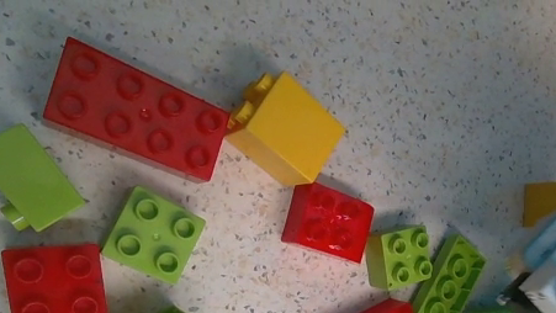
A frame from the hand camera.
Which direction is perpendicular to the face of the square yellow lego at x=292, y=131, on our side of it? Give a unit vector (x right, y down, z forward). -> (0.39, -0.10, -0.92)
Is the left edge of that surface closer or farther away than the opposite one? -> closer
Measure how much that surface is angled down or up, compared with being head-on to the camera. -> 9° up
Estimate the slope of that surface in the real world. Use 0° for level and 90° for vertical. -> 1°
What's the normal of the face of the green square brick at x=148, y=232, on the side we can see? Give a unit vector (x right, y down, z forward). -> (0.40, -0.11, -0.91)
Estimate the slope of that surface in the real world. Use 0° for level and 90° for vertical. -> 1°
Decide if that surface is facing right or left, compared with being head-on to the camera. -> right
